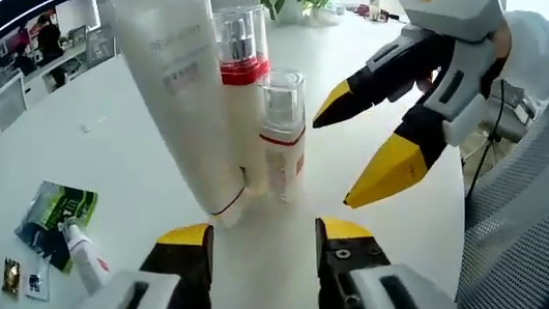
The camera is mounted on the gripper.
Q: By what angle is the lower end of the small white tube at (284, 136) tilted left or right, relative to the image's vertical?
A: 0°
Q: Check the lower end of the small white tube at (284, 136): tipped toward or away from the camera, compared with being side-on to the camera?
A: away from the camera
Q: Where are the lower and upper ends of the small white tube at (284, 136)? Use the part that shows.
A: (283, 202) and (284, 69)
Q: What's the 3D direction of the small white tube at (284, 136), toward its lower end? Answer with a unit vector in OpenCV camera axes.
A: (0.02, 0.75, 0.66)
